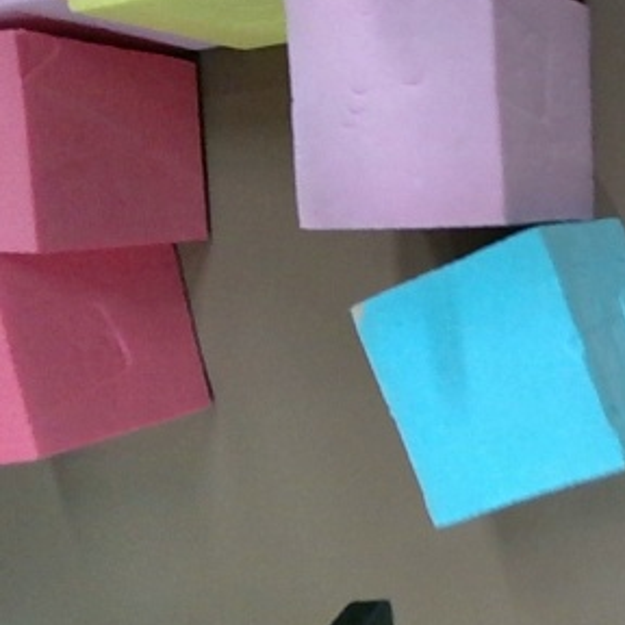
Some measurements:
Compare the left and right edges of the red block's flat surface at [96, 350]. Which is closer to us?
the left edge
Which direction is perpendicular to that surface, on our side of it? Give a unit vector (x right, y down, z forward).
x=0.77, y=-0.11, z=-0.63
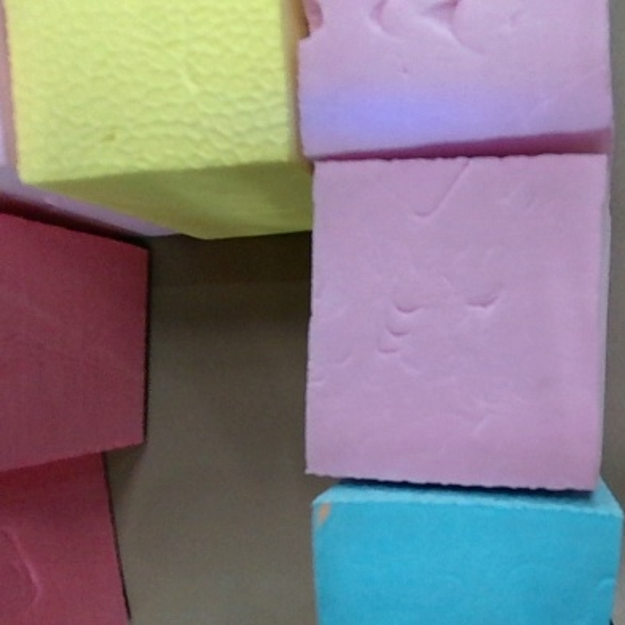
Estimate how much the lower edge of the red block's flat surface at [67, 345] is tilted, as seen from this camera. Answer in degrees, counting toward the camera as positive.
-1
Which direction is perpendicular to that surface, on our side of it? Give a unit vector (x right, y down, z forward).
x=0.89, y=0.00, z=-0.45
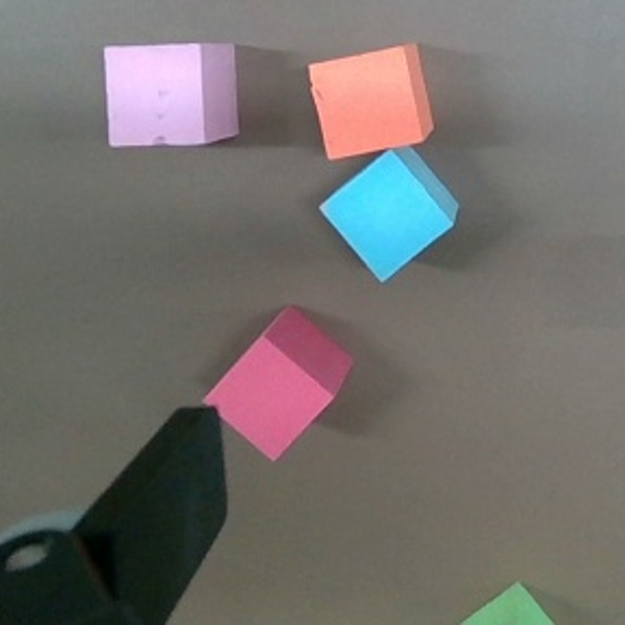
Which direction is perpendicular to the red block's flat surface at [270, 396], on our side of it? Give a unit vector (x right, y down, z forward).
x=-0.26, y=0.30, z=-0.92
